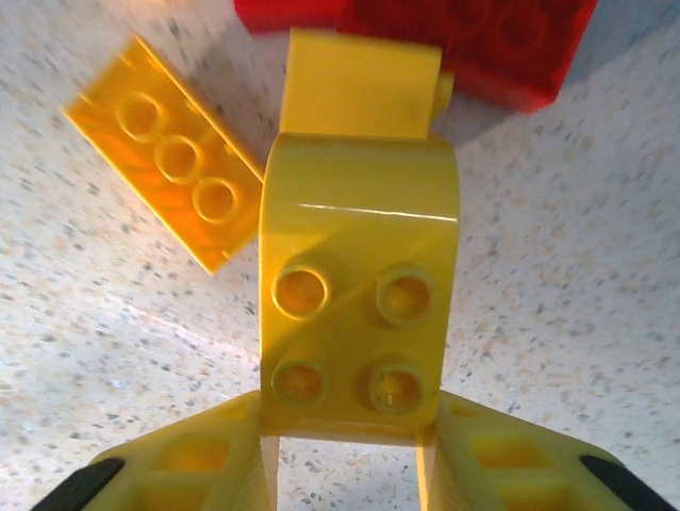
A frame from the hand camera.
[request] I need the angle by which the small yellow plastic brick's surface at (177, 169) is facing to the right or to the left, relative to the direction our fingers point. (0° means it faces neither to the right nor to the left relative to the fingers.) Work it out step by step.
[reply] Normal (right, down, forward): [0.04, 0.08, -1.00]
Fingers: [0.01, -0.43, 0.90]
Result: 3° right
